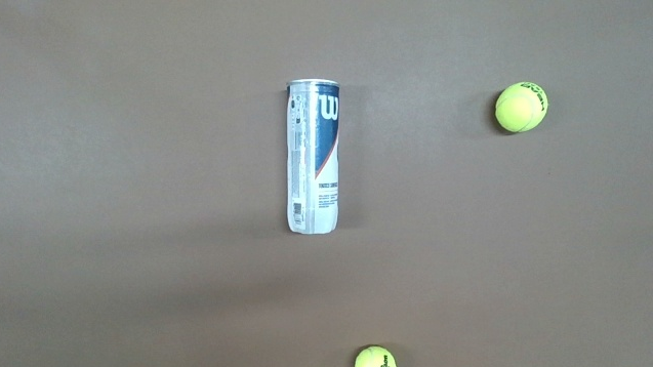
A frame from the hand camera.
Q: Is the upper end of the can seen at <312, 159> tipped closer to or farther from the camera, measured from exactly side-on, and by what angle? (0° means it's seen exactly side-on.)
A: 2 deg closer
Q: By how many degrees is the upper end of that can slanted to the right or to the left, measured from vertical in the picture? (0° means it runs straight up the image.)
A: 0 deg
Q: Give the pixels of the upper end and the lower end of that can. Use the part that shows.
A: <313, 79> and <312, 234>
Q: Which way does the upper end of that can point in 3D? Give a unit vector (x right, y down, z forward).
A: (0.01, -1.00, -0.10)
